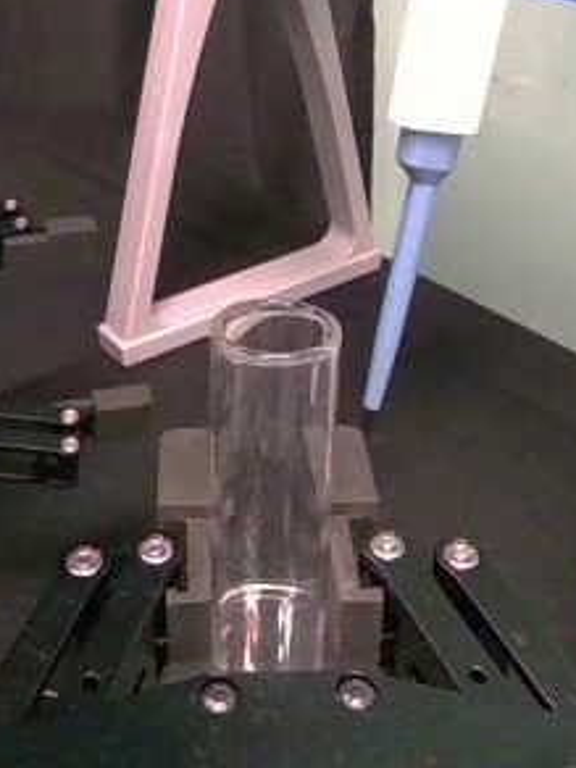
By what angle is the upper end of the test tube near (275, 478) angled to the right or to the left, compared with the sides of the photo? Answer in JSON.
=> {"direction": "right", "degrees": 2}
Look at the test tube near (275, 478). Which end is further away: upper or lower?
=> The lower end.
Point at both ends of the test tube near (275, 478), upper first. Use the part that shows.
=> (282, 301) and (266, 674)
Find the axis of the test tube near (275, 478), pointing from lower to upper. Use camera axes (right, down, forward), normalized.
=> [0.05, -0.95, -0.30]
